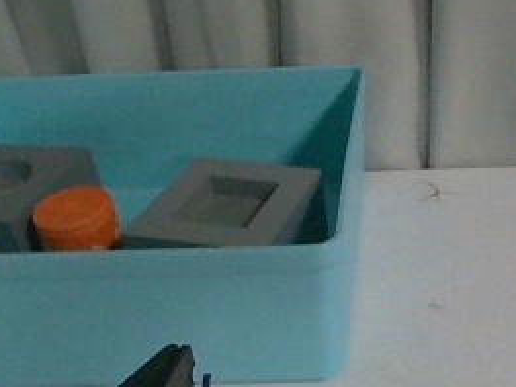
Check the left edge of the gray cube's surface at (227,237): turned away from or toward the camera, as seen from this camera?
away from the camera

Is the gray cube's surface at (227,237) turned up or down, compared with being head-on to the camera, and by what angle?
up by 54°

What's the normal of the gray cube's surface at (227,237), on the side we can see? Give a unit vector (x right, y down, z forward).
[-0.11, -0.83, -0.55]

